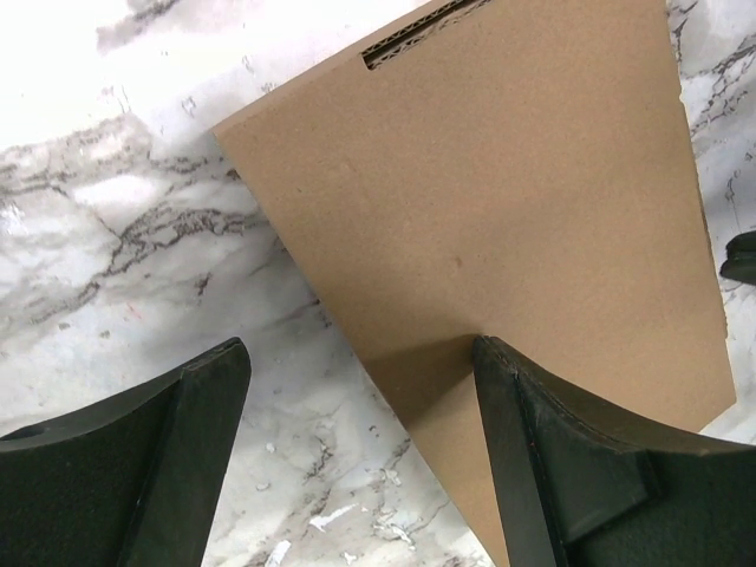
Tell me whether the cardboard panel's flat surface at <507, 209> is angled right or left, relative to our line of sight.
right
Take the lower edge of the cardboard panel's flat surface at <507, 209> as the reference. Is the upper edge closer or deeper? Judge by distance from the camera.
closer
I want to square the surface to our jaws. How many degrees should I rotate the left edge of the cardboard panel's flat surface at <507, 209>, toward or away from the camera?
turn it away from the camera by 18°
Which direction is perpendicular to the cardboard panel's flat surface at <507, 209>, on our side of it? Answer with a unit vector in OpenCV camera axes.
(0.31, 0.31, -0.90)
